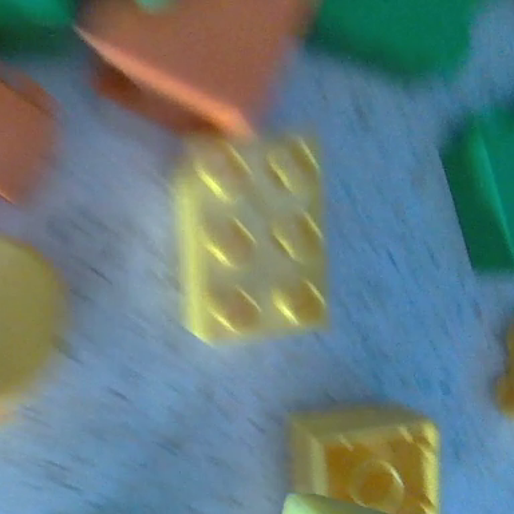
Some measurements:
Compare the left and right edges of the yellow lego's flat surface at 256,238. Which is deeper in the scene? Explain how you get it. Normal (right, down, forward): (0.31, 0.03, -0.95)
Result: The right edge
